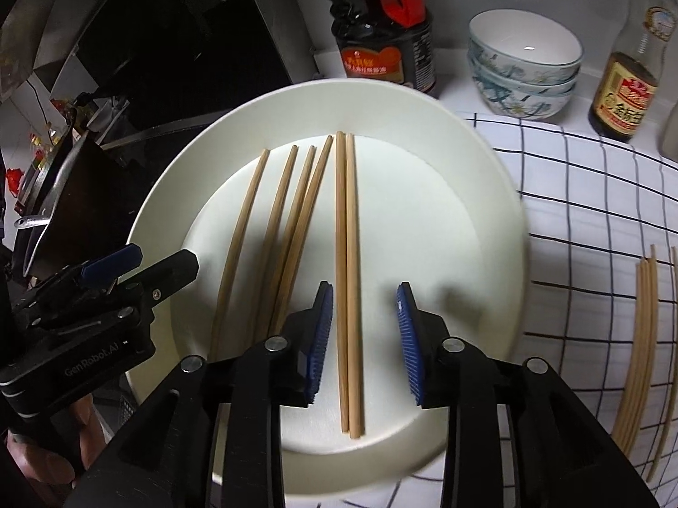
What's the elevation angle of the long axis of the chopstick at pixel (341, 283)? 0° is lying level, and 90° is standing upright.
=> 0°.
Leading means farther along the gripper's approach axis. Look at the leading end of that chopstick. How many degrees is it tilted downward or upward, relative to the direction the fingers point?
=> 47° up.
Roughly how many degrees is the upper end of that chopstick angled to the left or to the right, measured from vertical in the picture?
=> 1° left.
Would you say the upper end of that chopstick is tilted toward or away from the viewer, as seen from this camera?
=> Away.
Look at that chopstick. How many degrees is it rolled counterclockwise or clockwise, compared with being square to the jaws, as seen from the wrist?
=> 3° CCW.
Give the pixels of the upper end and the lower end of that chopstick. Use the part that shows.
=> (341, 131) and (345, 432)
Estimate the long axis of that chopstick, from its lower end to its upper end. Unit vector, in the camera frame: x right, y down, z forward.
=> x=0.00, y=-0.92, z=0.38
